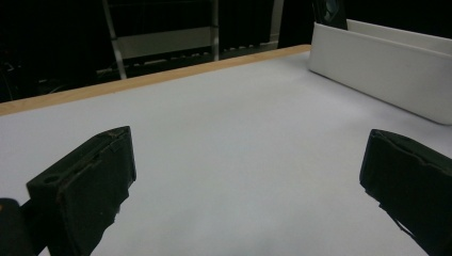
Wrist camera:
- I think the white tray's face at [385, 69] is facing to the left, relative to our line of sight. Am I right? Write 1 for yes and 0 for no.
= 1
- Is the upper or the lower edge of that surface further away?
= the lower edge
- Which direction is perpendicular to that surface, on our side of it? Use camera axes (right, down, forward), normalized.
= [-0.83, 0.35, -0.43]
